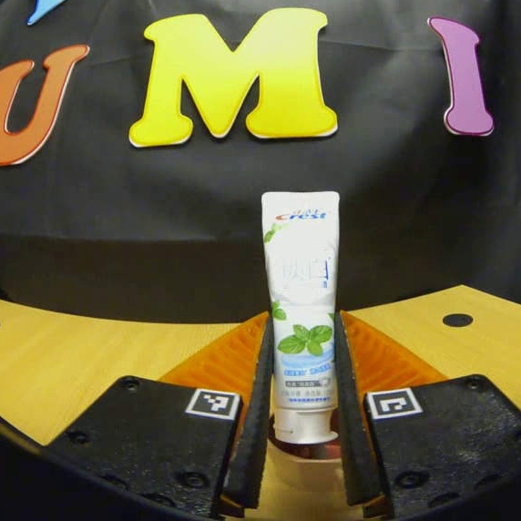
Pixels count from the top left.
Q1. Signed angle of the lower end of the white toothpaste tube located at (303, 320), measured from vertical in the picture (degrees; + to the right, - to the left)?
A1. 2

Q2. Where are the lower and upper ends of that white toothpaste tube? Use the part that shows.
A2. (309, 443) and (300, 192)

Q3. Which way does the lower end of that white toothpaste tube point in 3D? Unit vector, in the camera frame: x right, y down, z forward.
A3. [-0.01, 0.99, -0.12]

